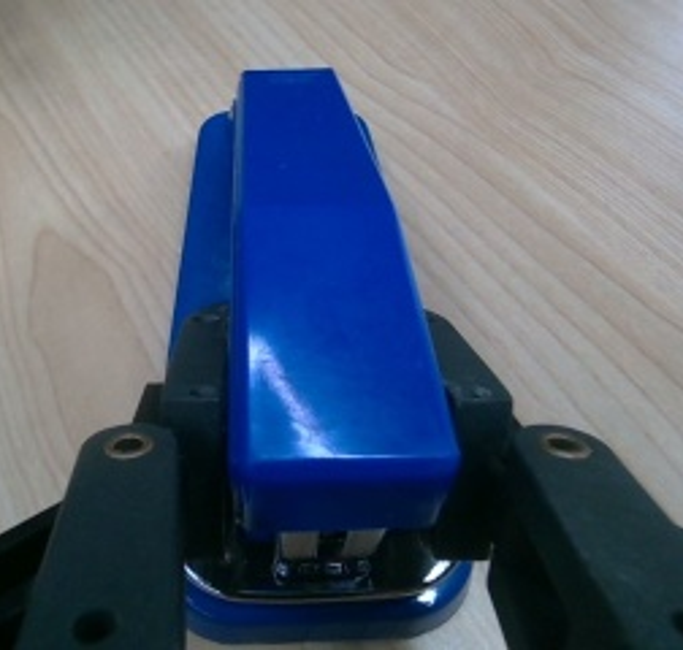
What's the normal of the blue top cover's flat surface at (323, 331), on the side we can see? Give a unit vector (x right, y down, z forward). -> (0.10, -0.64, -0.76)
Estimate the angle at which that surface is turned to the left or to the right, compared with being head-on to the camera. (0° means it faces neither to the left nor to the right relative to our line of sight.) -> right by 6 degrees
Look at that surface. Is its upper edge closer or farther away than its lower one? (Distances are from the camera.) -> farther away
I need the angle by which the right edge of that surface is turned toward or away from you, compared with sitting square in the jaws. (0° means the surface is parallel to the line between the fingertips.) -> 0 degrees
